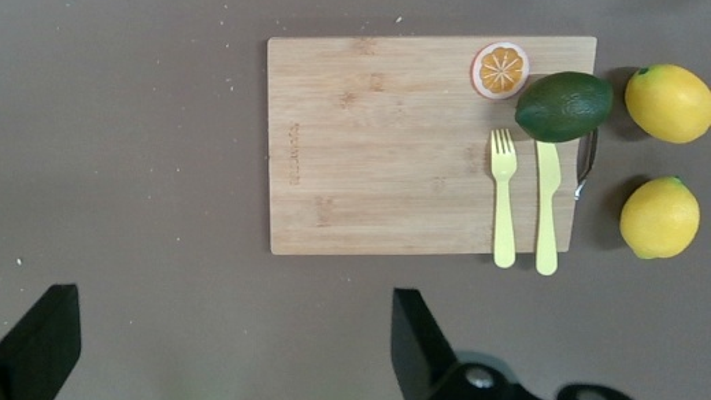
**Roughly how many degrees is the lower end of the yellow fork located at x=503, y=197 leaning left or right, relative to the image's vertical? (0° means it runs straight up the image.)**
1 deg right

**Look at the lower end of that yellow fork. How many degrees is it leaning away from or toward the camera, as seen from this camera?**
28 deg away

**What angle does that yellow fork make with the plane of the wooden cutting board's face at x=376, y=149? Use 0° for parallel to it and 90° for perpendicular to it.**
3 deg

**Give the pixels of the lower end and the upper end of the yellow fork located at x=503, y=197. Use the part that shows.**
x=504, y=267 and x=502, y=129

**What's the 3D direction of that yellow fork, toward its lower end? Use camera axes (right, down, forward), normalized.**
x=0.08, y=0.88, z=0.46

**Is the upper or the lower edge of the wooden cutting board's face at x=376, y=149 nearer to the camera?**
upper

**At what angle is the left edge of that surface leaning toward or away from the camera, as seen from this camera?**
9 deg toward

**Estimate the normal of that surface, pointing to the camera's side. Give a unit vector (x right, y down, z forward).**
x=0.11, y=0.40, z=-0.91

